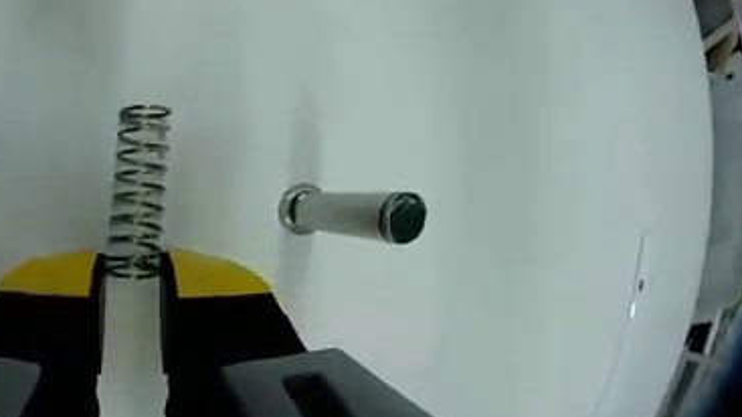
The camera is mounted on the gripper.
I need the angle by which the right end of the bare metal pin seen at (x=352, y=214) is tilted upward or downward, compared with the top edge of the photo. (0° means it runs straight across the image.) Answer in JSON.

{"direction": "down", "degrees": 5}

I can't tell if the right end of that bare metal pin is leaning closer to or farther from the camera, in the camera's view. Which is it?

closer

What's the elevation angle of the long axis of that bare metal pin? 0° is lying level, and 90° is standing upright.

89°

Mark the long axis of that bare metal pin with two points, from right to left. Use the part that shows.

(x=425, y=219) and (x=279, y=206)

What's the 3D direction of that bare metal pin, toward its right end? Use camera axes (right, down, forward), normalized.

[0.55, 0.05, -0.83]

